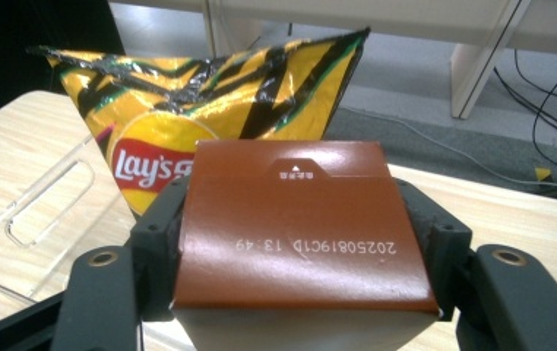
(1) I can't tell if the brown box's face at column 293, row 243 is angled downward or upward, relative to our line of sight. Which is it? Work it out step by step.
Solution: Normal (right, down, forward): [0.06, -0.68, -0.73]
Result: Up.
